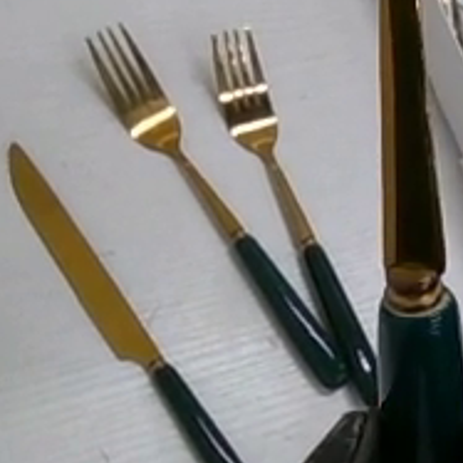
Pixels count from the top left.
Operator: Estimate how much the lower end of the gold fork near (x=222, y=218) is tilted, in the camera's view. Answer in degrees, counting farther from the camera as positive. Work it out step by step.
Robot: Ends: lower (x=341, y=386); upper (x=93, y=34)
Axis, upper to lower (right, down, forward): x=0.55, y=0.80, z=-0.22
Result: -14
